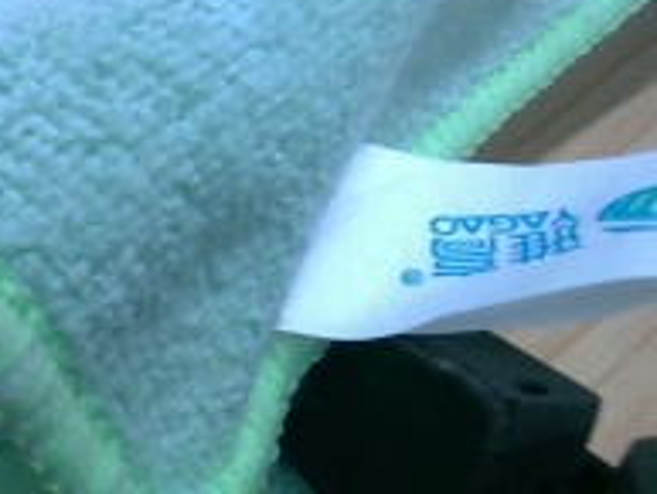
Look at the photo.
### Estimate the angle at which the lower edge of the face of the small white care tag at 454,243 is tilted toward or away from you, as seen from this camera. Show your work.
Normal (right, down, forward): x=-0.06, y=-0.54, z=-0.84
Result: 33 degrees toward.

